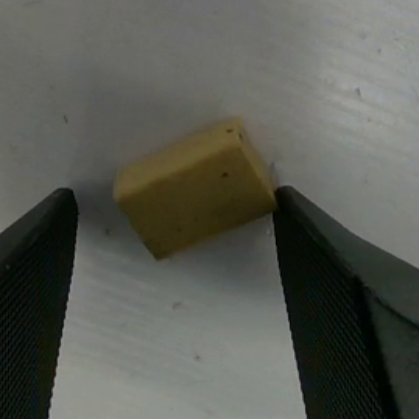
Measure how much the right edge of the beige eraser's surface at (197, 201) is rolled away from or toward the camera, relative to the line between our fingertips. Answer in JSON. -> {"direction": "none", "degrees": 0}
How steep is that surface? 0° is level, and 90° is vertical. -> 3 degrees
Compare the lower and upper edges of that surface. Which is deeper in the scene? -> Lower
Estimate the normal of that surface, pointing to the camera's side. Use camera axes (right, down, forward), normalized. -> x=0.03, y=0.53, z=-0.84
